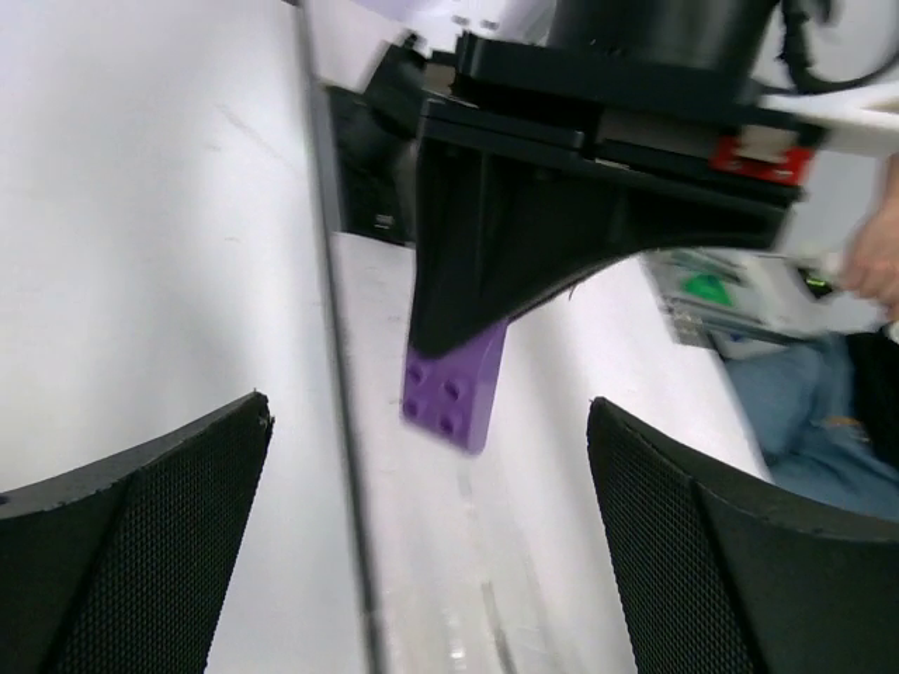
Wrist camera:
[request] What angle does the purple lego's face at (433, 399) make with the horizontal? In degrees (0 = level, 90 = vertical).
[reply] 77°
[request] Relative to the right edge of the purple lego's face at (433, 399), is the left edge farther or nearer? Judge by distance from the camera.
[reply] farther
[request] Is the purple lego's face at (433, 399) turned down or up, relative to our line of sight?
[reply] down
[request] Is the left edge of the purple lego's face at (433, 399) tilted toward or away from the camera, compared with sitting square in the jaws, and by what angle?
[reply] away by 25°
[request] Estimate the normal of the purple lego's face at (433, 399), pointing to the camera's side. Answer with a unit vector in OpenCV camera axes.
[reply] x=-0.43, y=0.27, z=-0.86
